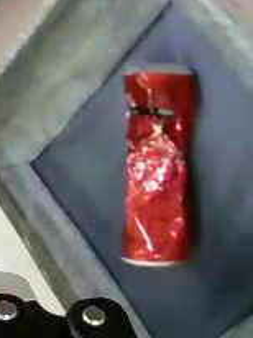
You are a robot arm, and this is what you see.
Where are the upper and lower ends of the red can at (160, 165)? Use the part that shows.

(161, 66) and (151, 264)

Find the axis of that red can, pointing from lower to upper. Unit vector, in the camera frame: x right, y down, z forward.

(0.03, -1.00, -0.05)

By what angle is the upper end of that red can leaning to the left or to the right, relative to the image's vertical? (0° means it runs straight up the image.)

To the right by 3 degrees.

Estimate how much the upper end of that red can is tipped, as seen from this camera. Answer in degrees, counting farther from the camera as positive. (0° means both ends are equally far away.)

-3

